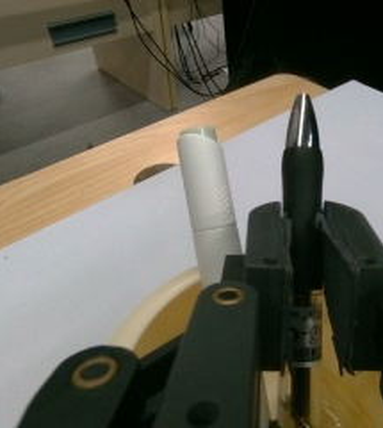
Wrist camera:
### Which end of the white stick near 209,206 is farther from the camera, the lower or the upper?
the upper end

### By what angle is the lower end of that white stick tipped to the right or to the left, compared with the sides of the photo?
to the right by 9°

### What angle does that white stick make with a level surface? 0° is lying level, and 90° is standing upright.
35°

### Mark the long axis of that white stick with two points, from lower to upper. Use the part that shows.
222,283 and 197,127

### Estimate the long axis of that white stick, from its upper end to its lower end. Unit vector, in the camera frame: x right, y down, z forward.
x=0.14, y=0.97, z=-0.22

